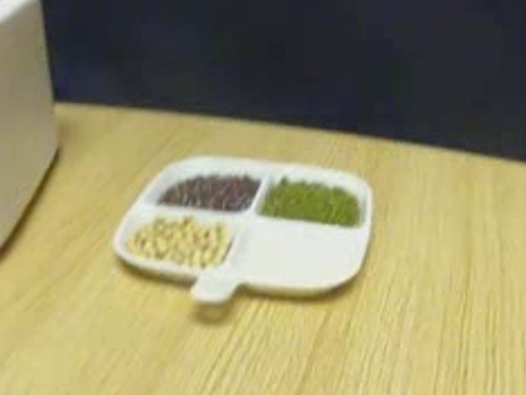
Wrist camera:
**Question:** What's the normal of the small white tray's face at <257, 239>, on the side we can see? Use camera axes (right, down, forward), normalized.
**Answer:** (0.03, -0.88, -0.47)

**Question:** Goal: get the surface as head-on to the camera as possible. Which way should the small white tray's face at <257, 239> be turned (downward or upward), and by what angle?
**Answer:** turn it downward by 58°

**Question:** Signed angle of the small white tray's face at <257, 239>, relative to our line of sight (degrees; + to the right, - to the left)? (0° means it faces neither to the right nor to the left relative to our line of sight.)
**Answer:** 3

